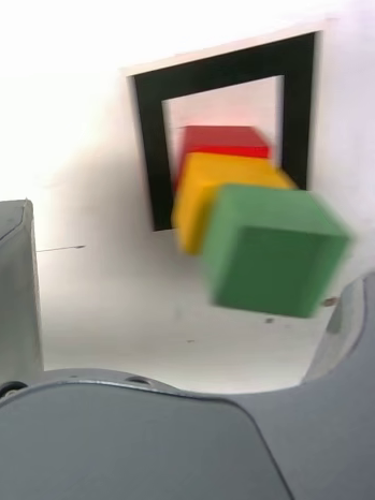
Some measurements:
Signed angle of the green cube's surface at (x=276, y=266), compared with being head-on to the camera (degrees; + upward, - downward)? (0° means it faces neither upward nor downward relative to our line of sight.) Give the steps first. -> Normal (right, down, forward): x=0.06, y=0.51, z=-0.86
Result: -33
